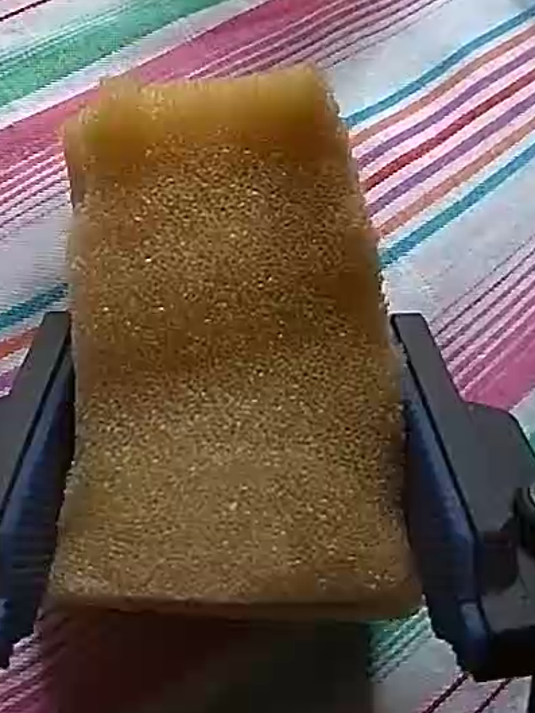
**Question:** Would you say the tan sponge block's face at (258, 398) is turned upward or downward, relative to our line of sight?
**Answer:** Upward

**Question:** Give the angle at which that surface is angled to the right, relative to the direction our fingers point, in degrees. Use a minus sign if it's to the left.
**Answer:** -3

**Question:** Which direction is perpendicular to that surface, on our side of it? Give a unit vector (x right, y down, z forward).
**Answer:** (0.01, -0.23, -0.97)

